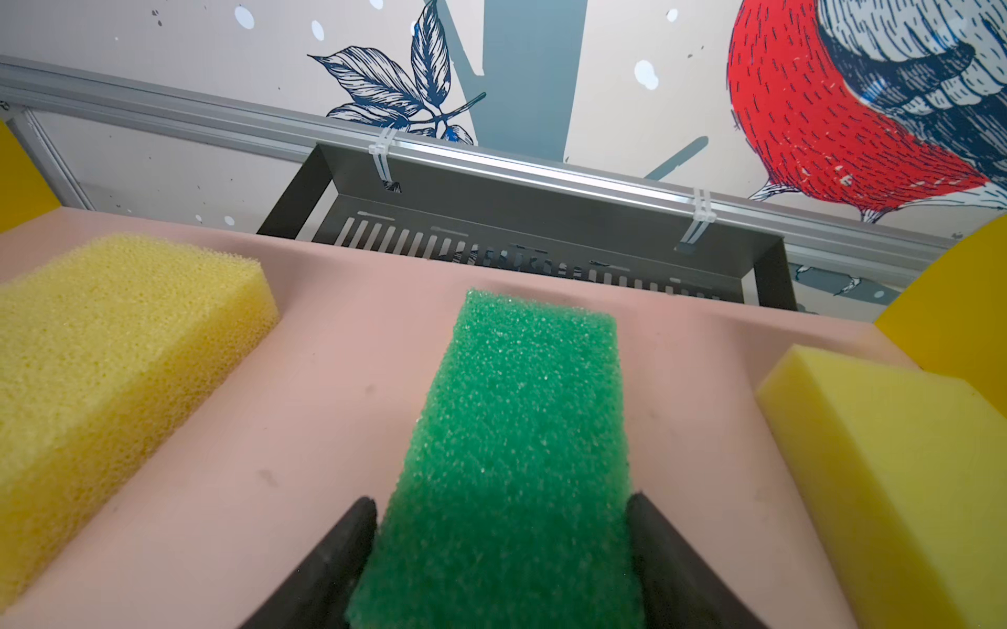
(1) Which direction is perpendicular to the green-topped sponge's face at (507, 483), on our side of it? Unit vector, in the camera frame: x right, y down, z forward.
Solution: (0.10, -0.77, -0.63)
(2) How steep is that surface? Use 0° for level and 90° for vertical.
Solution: 2 degrees.
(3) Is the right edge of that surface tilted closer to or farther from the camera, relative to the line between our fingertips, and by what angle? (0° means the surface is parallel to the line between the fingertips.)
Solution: 6 degrees farther from the camera.
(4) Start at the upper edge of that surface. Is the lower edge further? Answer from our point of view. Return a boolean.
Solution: False
